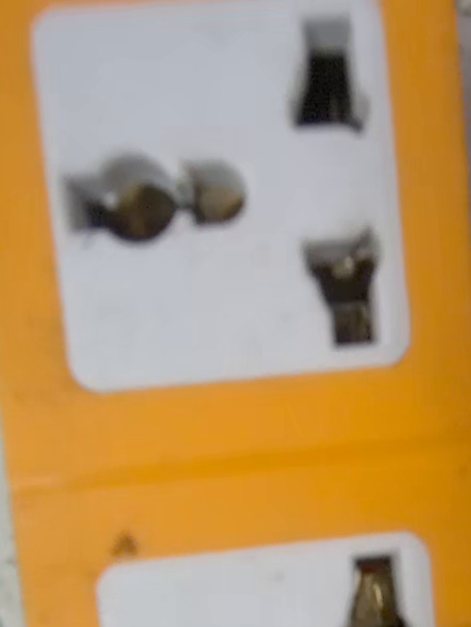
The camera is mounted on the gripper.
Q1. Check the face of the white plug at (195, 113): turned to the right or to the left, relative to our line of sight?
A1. Left.

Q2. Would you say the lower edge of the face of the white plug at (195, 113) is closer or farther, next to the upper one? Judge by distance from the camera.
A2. Closer.

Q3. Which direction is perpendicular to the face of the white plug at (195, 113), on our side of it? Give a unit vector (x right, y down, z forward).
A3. [-0.10, -0.32, -0.94]

